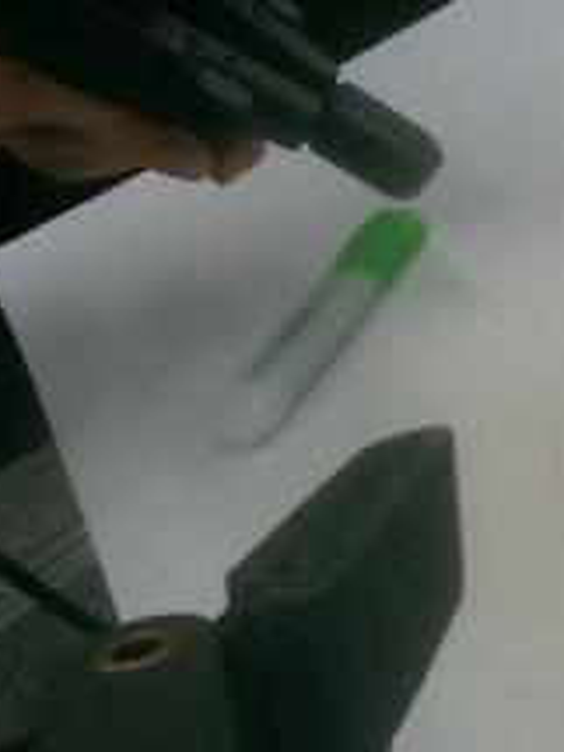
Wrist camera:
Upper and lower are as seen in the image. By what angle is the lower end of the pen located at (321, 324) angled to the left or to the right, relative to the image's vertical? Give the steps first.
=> Ends: lower (228, 446); upper (410, 208)
Result: Left by 38°.
